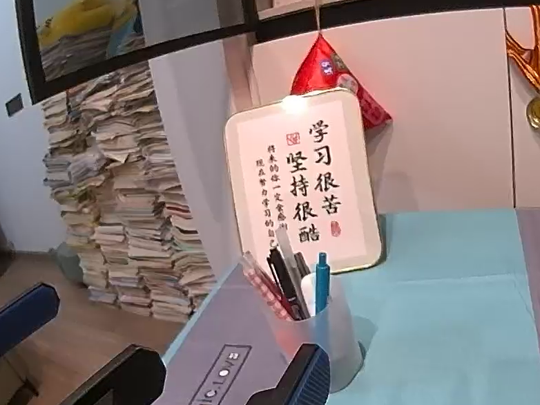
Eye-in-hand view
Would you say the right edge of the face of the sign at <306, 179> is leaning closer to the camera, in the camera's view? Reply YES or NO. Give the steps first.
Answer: Normal (right, down, forward): [-0.27, -0.01, -0.96]
Result: YES
